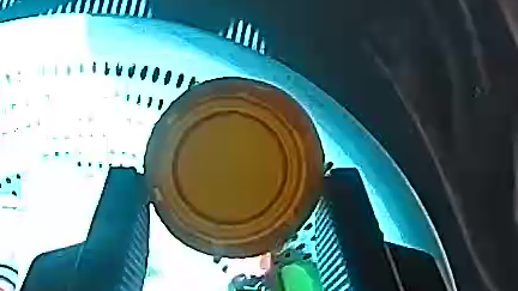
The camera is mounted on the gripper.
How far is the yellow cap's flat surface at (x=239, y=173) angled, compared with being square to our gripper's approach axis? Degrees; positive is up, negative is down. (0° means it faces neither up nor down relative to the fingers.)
32
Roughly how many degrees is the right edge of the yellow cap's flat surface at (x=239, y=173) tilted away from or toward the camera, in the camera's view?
4° away
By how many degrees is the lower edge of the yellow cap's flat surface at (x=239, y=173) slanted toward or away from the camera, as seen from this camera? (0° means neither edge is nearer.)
3° toward
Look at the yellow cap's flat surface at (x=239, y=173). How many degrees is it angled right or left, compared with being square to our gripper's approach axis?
3° right
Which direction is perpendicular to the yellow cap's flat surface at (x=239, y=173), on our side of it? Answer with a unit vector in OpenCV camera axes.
[0.10, -0.08, -0.99]
